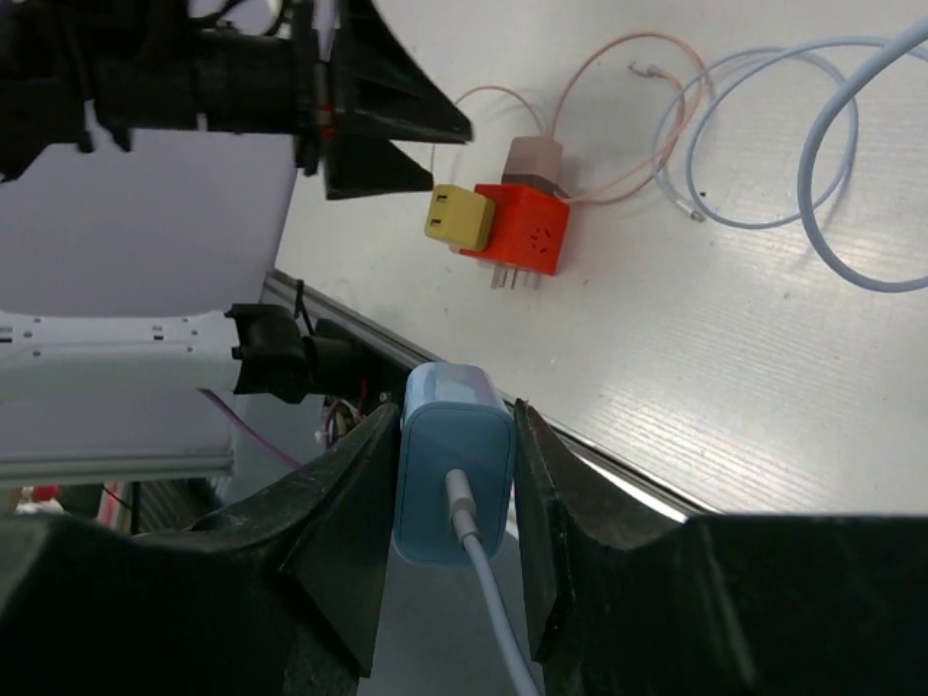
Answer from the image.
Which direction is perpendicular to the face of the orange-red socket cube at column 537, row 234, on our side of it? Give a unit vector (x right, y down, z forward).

x=0.63, y=0.22, z=-0.74

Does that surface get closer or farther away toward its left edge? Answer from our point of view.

closer

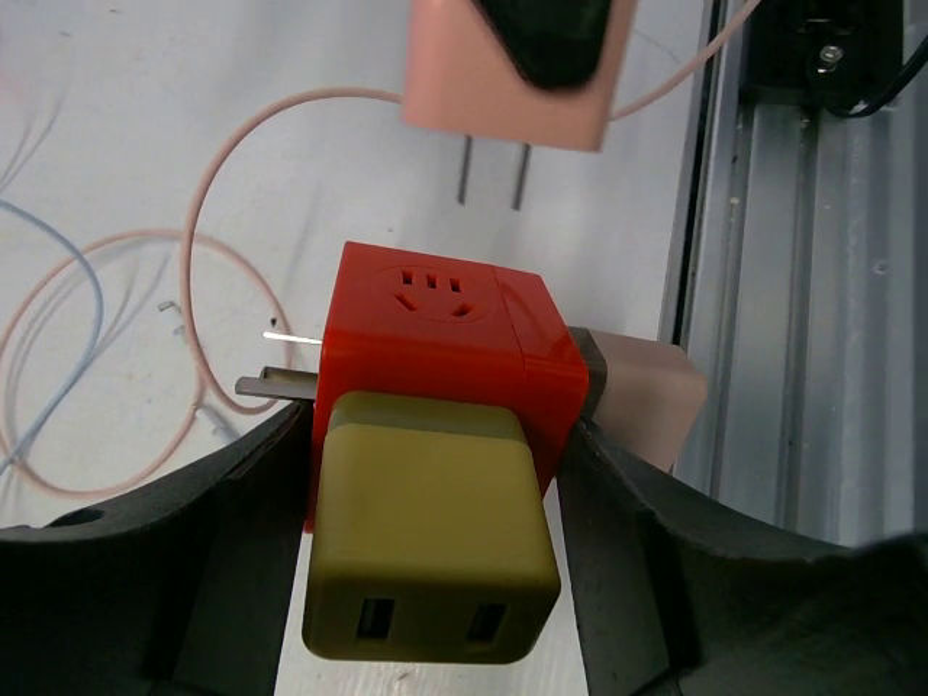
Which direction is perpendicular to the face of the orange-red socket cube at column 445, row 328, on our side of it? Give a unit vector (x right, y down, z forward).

x=0.21, y=-0.84, z=-0.50

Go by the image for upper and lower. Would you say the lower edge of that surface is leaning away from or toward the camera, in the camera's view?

toward

